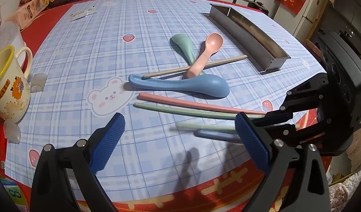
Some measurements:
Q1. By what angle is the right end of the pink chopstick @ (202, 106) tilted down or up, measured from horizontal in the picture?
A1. Down by 8°.

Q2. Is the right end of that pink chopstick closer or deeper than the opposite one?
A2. Deeper.

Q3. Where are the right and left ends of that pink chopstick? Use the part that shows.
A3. (266, 113) and (138, 95)

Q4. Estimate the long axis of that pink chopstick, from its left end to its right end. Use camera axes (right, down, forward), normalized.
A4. [0.98, 0.16, 0.12]

